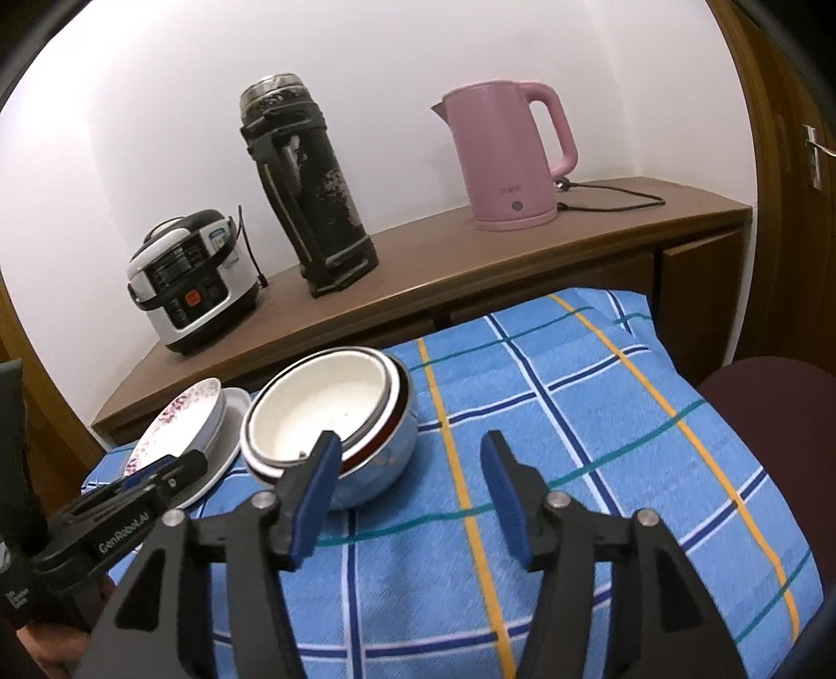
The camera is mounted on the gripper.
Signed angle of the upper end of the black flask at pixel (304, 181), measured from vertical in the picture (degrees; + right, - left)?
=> -21
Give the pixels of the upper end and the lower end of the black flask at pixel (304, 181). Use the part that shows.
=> (265, 77) and (347, 286)
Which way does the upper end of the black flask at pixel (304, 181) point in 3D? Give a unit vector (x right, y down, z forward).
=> (-0.28, -0.82, -0.50)
